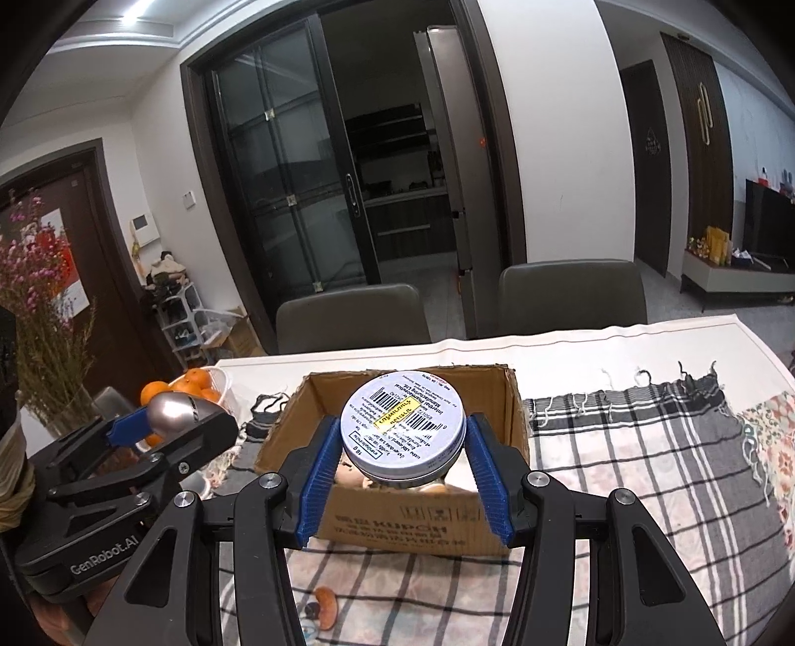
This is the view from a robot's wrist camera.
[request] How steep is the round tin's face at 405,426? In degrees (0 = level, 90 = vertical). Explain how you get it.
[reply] Normal (right, down, forward): x=-0.12, y=-0.74, z=-0.66
Up: x=-0.20, y=-0.86, z=-0.47
Result: 14 deg.
